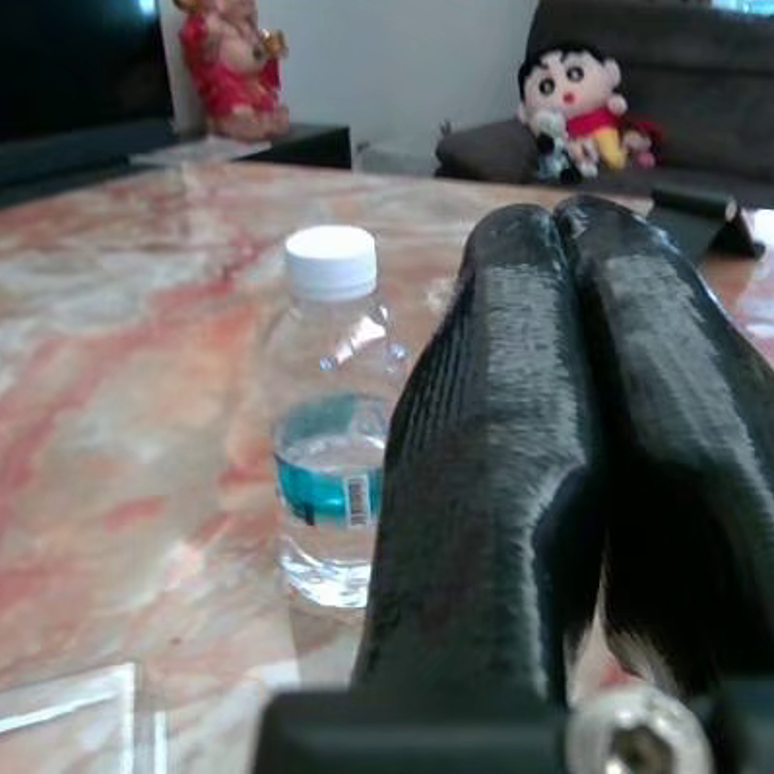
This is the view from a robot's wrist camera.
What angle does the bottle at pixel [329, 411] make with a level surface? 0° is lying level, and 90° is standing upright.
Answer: 80 degrees.
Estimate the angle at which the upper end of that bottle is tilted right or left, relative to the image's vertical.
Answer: Right by 2 degrees.
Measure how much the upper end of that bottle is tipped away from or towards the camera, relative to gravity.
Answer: Away by 8 degrees.
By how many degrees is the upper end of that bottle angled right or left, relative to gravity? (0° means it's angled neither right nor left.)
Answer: Right by 6 degrees.
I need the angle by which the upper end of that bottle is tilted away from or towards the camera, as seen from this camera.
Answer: Towards by 23 degrees.
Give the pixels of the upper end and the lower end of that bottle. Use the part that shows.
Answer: [335, 226] and [324, 608]
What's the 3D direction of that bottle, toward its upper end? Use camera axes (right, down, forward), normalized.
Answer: [0.04, -0.94, -0.34]
